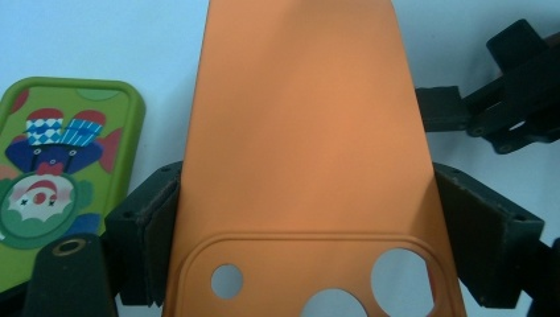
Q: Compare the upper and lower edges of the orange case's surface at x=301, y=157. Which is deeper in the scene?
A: the upper edge
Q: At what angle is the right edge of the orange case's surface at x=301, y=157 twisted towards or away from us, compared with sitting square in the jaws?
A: away from us by 2 deg
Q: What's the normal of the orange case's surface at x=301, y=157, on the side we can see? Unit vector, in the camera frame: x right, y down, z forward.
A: x=0.04, y=-0.37, z=-0.93
